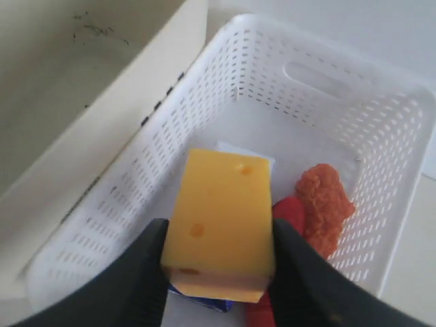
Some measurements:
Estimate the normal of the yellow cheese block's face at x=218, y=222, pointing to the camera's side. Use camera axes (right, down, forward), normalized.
x=0.04, y=-0.67, z=-0.74
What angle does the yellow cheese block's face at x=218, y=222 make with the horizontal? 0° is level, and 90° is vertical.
18 deg
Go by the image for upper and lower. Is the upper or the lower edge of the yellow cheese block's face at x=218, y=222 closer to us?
the lower edge
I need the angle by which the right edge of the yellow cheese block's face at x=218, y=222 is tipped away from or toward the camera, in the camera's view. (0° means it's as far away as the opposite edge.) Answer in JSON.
{"direction": "away", "degrees": 3}
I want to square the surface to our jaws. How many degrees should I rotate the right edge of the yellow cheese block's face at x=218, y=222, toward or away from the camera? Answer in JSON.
{"turn": "toward", "degrees": 1}
